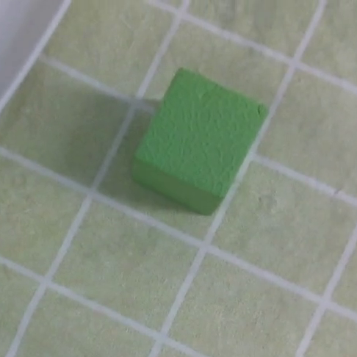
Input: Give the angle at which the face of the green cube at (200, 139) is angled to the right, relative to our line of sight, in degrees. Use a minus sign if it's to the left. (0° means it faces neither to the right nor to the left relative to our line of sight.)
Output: 8
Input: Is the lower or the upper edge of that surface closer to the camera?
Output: Lower
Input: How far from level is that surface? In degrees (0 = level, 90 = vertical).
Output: 0°
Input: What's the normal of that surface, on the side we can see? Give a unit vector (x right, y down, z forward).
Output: x=0.11, y=-0.26, z=-0.96
